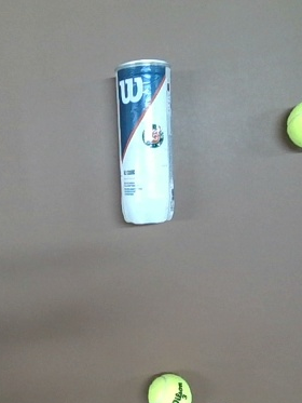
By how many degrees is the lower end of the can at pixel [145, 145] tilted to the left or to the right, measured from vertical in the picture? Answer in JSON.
{"direction": "right", "degrees": 5}
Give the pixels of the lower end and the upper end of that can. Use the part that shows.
[151, 223] and [138, 60]
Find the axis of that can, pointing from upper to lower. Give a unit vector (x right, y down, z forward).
x=0.09, y=0.99, z=0.07
